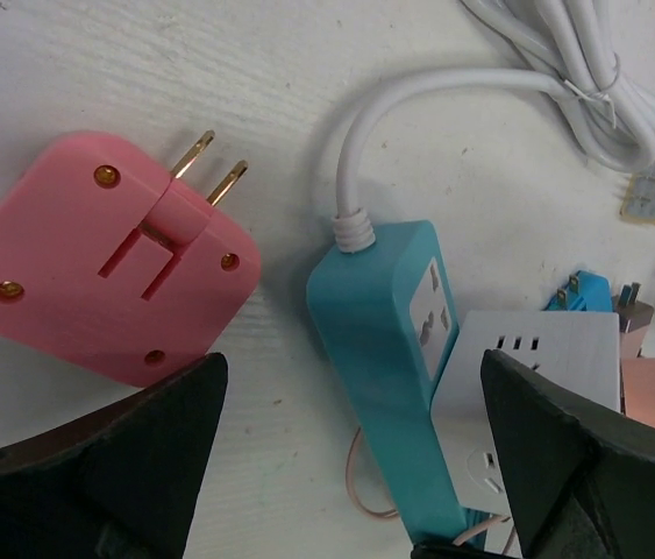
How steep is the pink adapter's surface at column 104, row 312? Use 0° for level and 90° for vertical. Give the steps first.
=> Normal (right, down, forward): x=0.44, y=0.37, z=-0.82
Up: x=0.49, y=0.32, z=-0.81
Result: 4°
